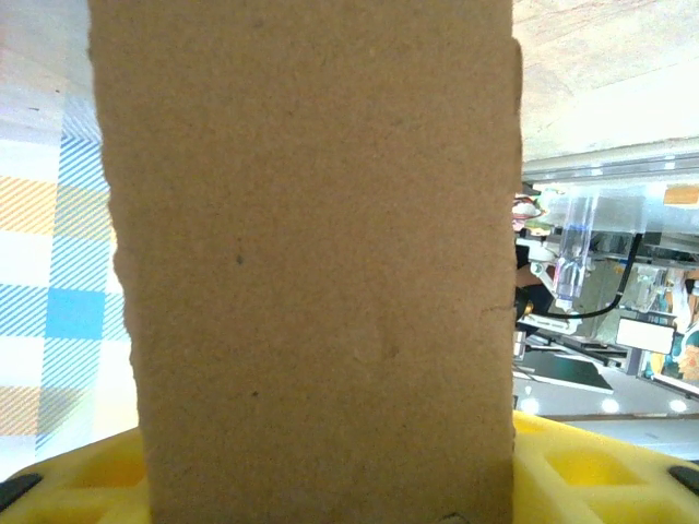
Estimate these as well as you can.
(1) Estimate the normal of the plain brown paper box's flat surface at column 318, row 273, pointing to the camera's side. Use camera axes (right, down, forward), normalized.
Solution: x=0.11, y=0.08, z=-0.99
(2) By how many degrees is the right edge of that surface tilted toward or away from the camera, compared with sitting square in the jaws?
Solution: Away by 6 degrees
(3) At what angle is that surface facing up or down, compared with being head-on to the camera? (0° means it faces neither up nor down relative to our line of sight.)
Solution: Down by 6 degrees
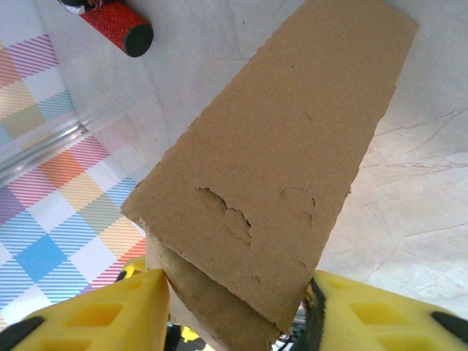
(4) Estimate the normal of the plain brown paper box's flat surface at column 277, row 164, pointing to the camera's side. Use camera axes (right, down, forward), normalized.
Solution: x=0.22, y=-0.35, z=-0.91
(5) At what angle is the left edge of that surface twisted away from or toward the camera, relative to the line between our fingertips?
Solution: Toward by 13 degrees
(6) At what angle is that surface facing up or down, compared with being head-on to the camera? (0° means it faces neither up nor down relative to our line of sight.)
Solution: Up by 24 degrees
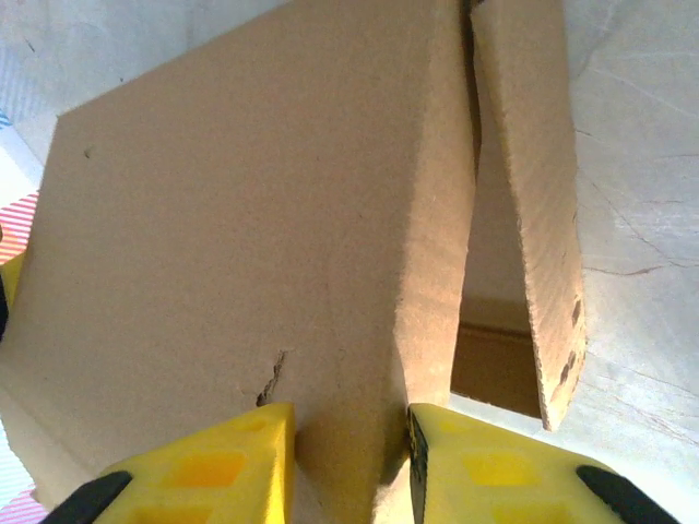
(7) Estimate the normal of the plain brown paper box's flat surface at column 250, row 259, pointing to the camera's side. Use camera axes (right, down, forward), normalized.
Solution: x=-0.62, y=-0.14, z=-0.77
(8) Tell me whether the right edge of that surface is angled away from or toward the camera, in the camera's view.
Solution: Toward
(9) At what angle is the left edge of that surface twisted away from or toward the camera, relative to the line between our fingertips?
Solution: Away by 38 degrees
